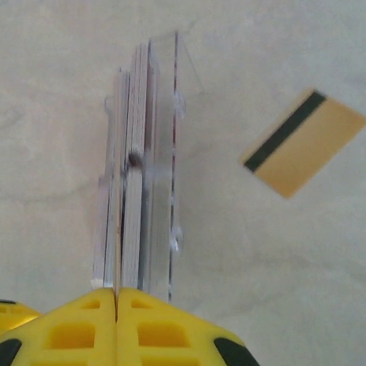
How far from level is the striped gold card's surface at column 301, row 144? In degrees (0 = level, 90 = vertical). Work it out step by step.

Normal (right, down, forward): (-0.26, -0.22, -0.94)
Up: (-0.25, -0.22, -0.94)
Result: 1 deg

